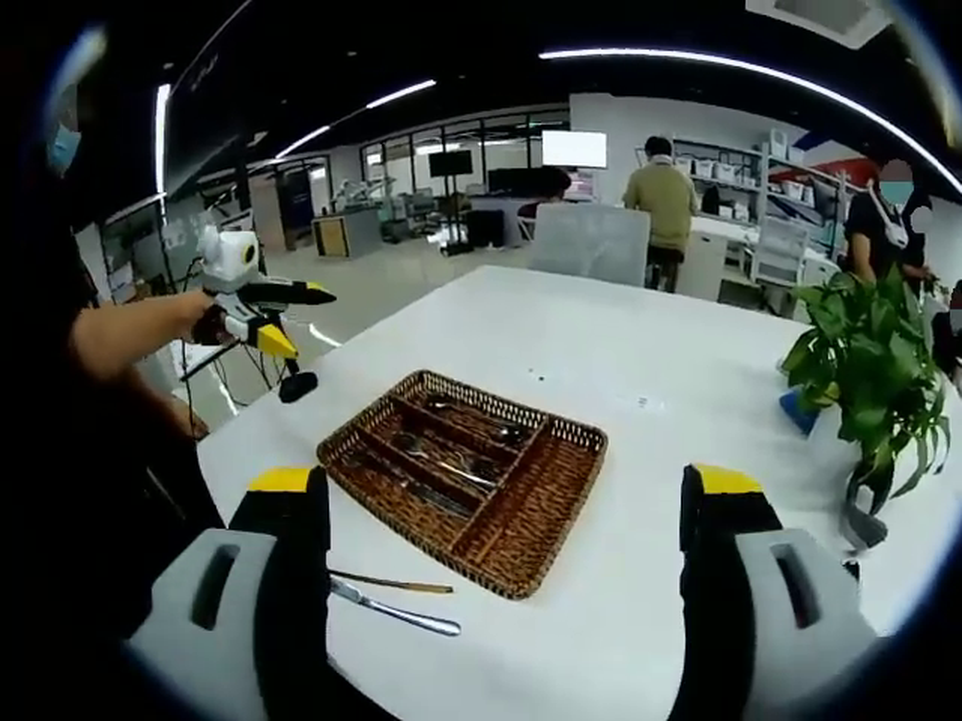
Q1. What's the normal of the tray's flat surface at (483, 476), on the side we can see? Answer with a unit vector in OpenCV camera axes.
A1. (-0.09, -0.81, -0.57)

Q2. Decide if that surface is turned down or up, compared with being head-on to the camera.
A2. Up.

